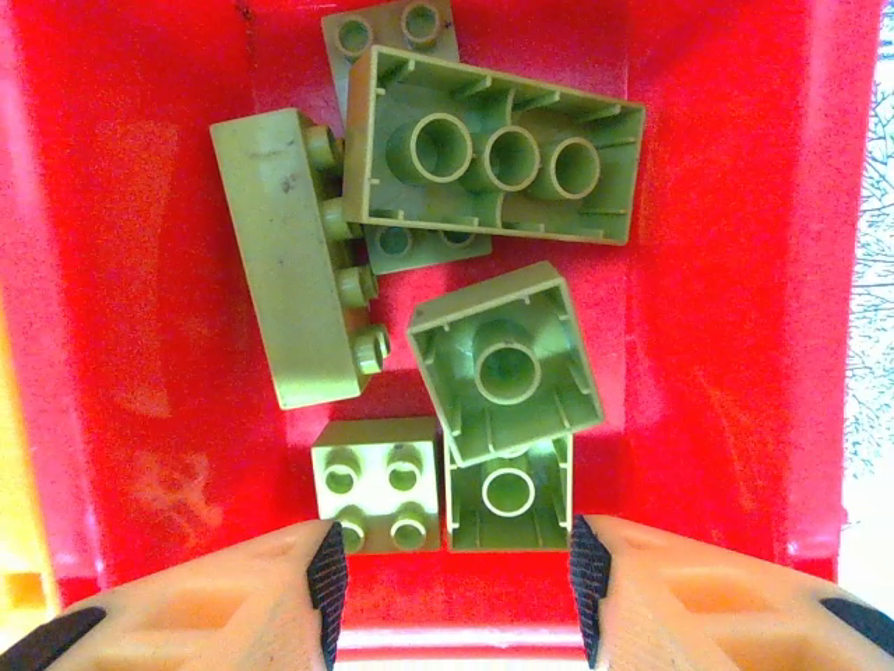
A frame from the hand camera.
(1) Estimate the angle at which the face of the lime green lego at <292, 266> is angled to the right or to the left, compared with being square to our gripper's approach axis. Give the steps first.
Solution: Normal (right, down, forward): x=-0.03, y=0.18, z=-0.98
Fingers: x=0.00, y=-0.42, z=0.91
Result: 2 degrees left
